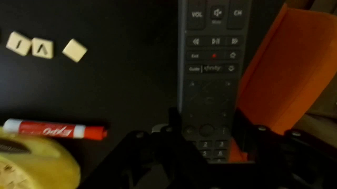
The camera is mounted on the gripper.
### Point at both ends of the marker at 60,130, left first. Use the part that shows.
3,125 and 107,134

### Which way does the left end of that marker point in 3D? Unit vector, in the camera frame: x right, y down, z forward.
[-0.97, -0.14, -0.21]

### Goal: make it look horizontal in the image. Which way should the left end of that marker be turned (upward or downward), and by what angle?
turn it downward by 5 degrees

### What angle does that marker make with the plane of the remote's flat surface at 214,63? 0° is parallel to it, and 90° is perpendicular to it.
7 degrees

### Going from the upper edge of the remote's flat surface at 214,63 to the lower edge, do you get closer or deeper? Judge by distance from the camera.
deeper

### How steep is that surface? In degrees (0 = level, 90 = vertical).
11 degrees

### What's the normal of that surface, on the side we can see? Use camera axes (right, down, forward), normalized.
[0.03, 0.35, -0.93]

